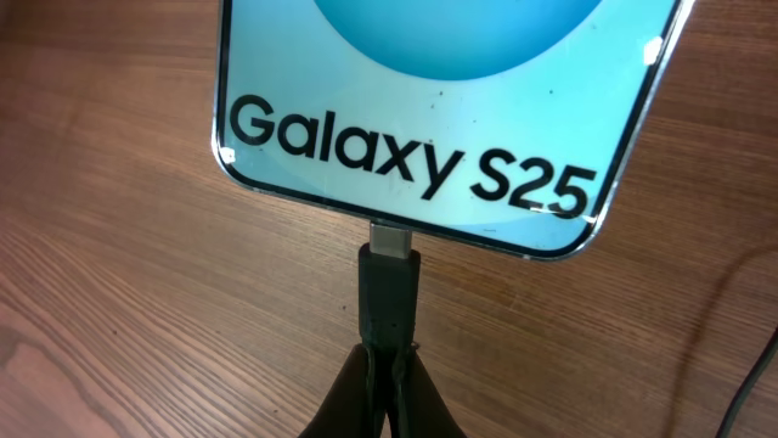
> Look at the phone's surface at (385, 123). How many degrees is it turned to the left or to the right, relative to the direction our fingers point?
left by 14°
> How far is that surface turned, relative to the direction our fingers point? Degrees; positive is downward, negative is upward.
-15
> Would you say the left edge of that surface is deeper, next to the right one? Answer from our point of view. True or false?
true
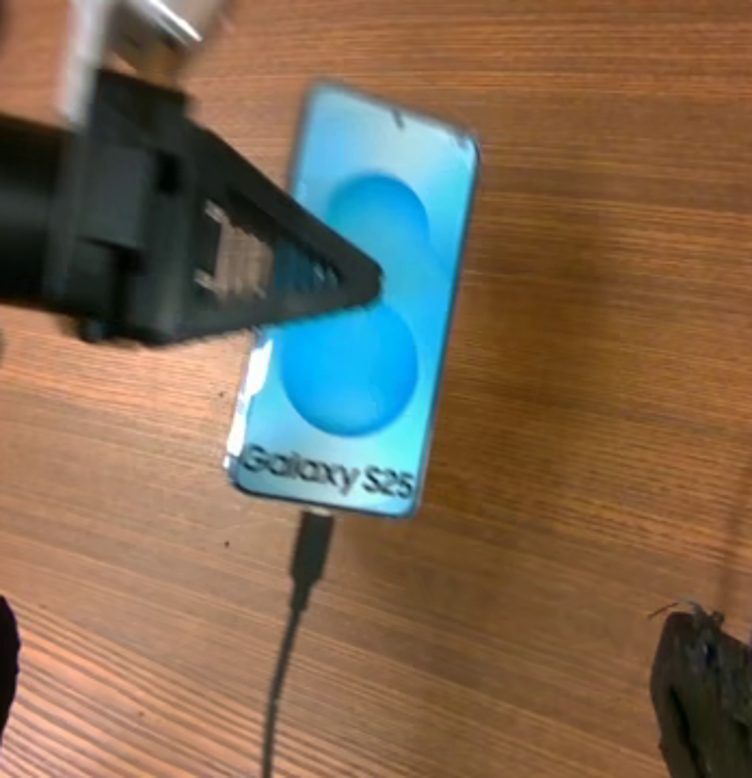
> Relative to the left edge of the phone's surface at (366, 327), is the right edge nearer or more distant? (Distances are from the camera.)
more distant
